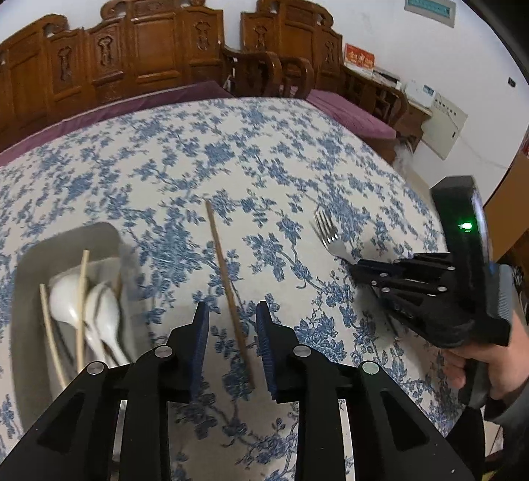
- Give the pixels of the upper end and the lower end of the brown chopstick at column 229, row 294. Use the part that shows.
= column 207, row 199 and column 253, row 389
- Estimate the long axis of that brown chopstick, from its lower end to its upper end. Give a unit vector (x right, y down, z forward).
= (-0.30, -0.79, 0.54)
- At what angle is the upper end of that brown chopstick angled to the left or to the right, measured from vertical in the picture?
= To the left by 14 degrees.
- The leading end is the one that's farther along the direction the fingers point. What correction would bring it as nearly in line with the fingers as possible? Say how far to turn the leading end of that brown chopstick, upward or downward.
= Turn it downward by 41 degrees.
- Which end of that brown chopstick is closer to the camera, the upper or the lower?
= The lower end.
